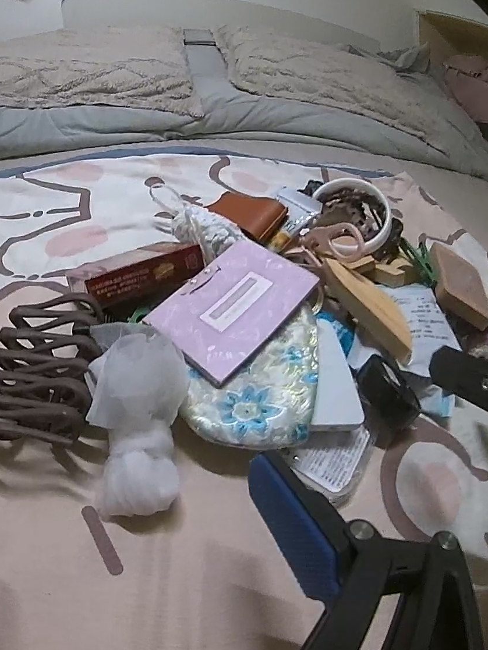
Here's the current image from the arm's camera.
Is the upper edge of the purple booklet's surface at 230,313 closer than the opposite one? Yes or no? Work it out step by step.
Normal (right, down, forward): x=-0.03, y=-0.62, z=-0.78
Result: No
